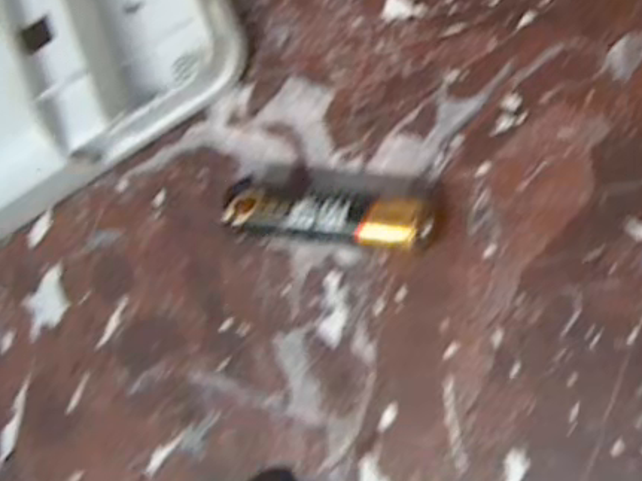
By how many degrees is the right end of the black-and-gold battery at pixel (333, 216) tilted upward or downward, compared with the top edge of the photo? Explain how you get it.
Ends: right (437, 223); left (223, 210)
Result: 3 degrees downward
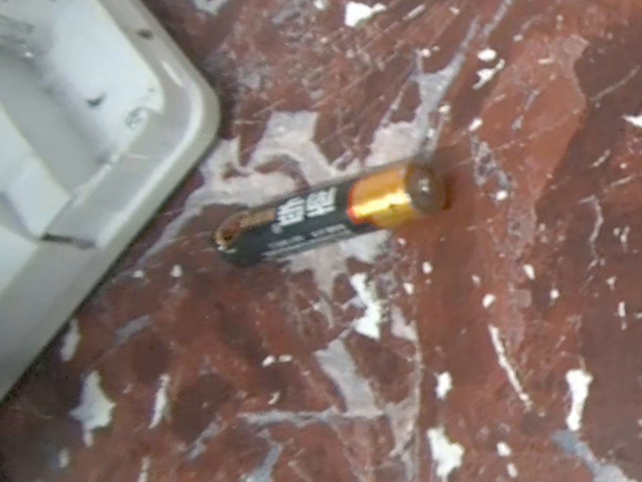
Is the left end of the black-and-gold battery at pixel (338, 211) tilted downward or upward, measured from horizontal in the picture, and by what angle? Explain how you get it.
Ends: left (218, 251); right (440, 178)
Result: 18 degrees downward
